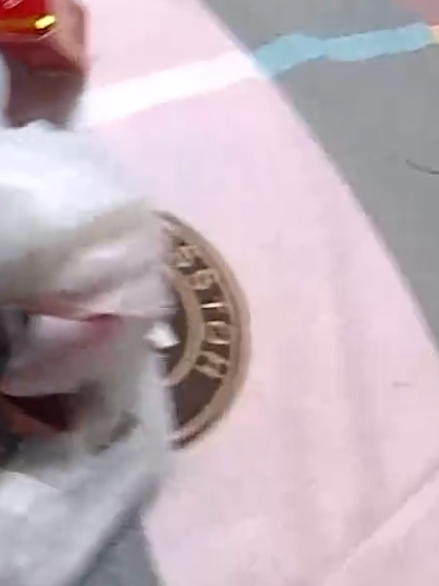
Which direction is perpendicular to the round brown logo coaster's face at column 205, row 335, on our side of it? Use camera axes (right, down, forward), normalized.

x=0.34, y=-0.48, z=-0.81

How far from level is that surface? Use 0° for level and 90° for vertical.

0°

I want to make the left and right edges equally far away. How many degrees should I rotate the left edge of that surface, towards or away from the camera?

turn it 22° away from the camera

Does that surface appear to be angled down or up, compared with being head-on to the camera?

up

